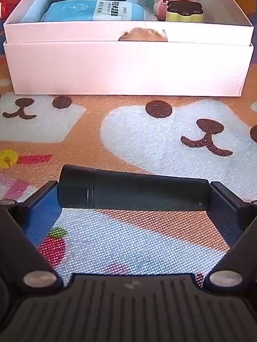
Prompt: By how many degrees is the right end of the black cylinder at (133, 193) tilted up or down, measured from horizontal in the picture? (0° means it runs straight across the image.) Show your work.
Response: Ends: right (209, 197); left (58, 187)
Result: down by 4°

